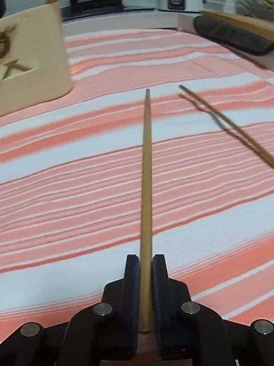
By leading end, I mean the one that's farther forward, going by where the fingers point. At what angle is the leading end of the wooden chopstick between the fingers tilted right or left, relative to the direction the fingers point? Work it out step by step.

Ends: upper (147, 89); lower (144, 333)
Axis, lower to upper (right, down, forward): [0.03, -0.72, 0.69]
Fingers: [0.01, -0.19, 0.98]
Result: 2 degrees right

